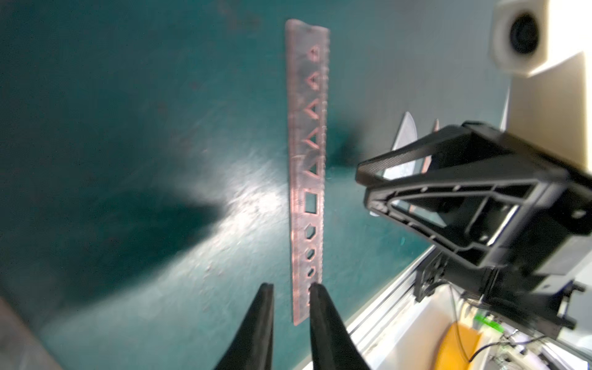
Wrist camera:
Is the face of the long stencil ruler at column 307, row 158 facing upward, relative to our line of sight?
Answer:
no
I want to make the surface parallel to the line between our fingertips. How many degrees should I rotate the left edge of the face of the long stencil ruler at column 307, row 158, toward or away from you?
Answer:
turn it 36 degrees away from me
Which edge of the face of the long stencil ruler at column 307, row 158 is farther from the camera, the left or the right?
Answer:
right
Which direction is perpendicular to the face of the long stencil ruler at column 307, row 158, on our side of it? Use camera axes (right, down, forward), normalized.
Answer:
[0.60, 0.25, -0.76]
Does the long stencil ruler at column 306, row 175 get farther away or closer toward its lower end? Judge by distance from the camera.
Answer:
farther away
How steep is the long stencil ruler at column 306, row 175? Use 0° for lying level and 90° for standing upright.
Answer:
0 degrees
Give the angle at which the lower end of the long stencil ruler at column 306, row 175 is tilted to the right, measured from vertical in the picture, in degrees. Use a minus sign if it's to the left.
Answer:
0
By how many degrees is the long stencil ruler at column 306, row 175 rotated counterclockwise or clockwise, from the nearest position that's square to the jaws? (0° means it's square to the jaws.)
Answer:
0 degrees
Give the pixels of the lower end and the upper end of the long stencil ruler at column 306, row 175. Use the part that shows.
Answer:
column 305, row 325 and column 307, row 19
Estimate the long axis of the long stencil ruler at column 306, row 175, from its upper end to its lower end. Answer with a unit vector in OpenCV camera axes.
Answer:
[0.01, 0.95, 0.32]
